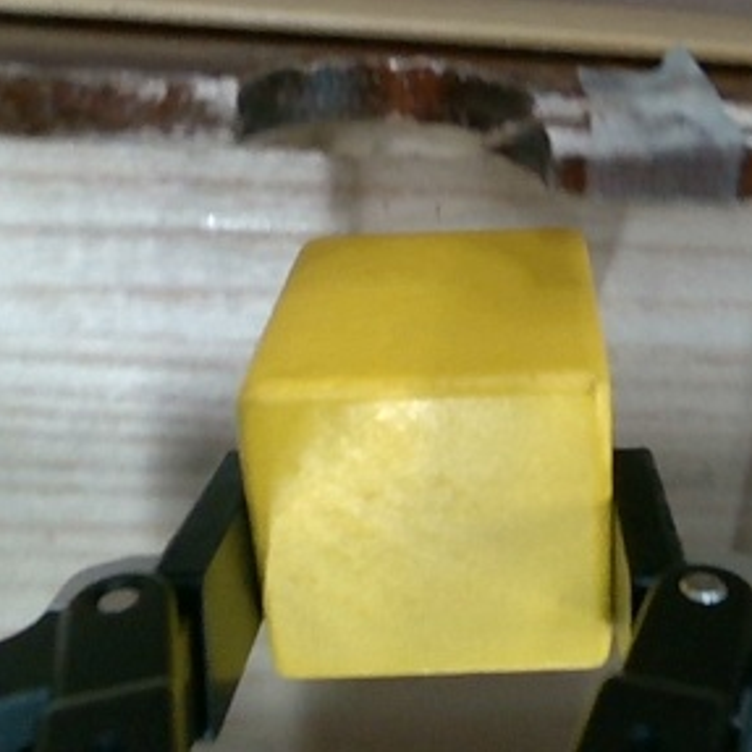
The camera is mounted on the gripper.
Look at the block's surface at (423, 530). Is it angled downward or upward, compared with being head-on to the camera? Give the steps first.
Normal (right, down, forward): [-0.13, 0.45, -0.89]
Result: down

